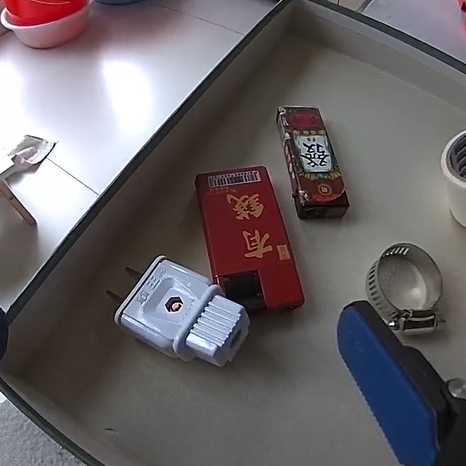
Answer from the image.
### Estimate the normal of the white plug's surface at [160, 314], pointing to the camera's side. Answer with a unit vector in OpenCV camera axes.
[-0.17, -0.55, -0.82]

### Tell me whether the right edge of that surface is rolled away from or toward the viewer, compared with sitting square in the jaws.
Toward.

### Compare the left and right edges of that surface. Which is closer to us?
Right.

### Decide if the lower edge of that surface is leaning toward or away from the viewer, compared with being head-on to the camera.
Toward.

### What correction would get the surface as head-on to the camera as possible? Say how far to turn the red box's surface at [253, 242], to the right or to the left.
Turn it left by 8°.

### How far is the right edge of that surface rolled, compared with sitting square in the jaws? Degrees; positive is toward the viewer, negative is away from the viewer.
4

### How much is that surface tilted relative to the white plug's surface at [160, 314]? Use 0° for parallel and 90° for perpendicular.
15°.

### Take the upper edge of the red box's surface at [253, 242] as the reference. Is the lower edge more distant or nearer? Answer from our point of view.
Nearer.

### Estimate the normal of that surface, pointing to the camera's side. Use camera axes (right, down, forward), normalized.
[0.08, -0.49, -0.87]

